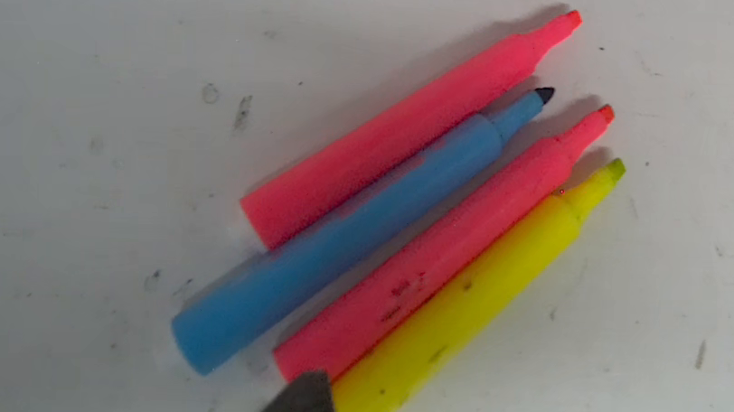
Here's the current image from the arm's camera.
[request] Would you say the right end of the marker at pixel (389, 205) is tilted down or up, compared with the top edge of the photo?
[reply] up
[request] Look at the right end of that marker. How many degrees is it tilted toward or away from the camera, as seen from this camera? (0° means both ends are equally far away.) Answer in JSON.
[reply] {"direction": "away", "degrees": 9}
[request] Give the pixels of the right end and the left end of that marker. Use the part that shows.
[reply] (553, 90) and (181, 351)
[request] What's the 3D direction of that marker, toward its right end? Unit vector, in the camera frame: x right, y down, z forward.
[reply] [0.84, -0.53, 0.12]
